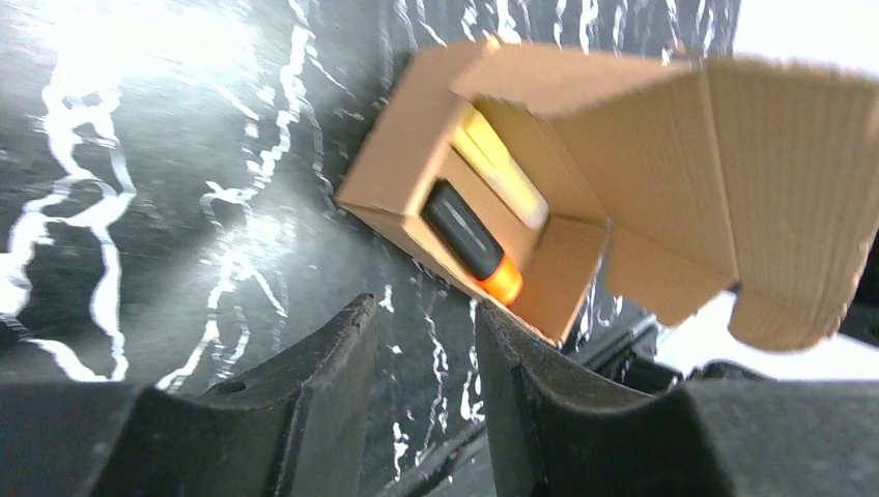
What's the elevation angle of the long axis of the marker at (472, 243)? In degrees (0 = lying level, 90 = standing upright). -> 6 degrees
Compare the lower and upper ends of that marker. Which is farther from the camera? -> lower
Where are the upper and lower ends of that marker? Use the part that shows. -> (427, 190) and (518, 298)
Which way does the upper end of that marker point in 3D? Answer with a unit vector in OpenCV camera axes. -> [-0.55, -0.59, -0.60]
